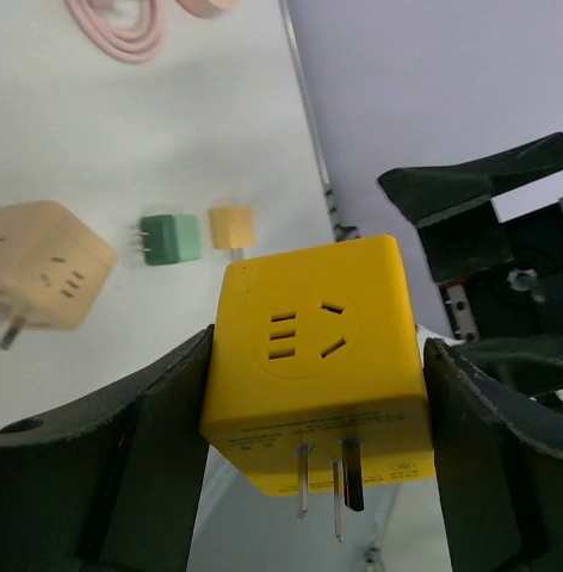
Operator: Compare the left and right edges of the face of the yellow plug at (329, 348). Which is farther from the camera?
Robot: left
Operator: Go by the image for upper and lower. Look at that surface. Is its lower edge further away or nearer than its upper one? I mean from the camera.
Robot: nearer
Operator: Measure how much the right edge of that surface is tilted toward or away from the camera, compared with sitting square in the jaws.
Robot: 9° toward
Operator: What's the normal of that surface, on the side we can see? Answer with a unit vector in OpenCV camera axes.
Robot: [-0.25, -0.64, -0.73]
